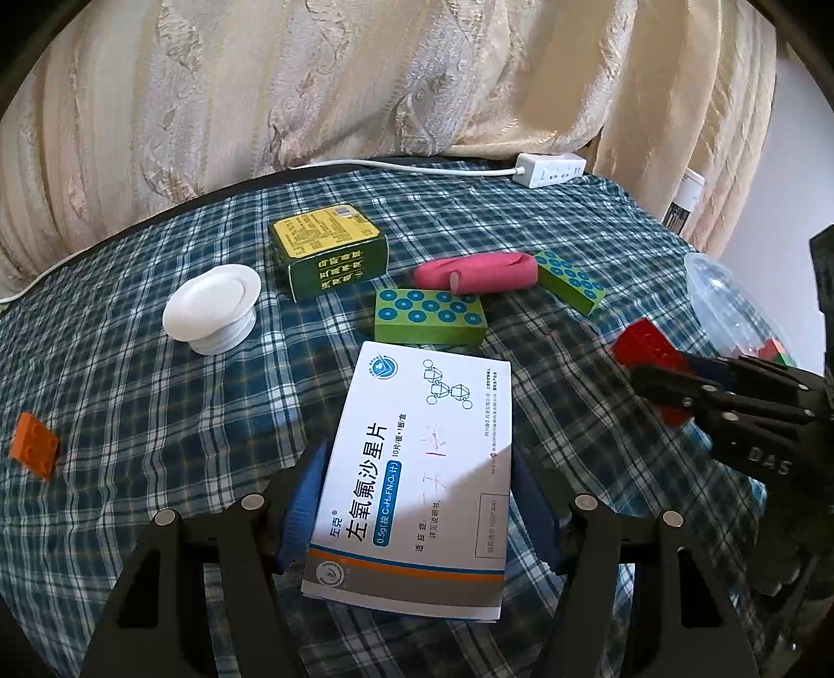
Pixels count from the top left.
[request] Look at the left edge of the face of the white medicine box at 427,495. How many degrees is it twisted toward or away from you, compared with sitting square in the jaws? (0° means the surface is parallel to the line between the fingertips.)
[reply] 2 degrees toward
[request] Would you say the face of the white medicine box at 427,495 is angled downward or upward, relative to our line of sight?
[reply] Up
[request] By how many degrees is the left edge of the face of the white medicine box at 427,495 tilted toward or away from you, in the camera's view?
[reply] 4 degrees toward
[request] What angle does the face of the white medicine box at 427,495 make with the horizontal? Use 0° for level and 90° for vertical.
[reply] 2 degrees
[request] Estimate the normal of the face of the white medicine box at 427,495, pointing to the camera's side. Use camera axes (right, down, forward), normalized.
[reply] x=0.05, y=-0.65, z=-0.75
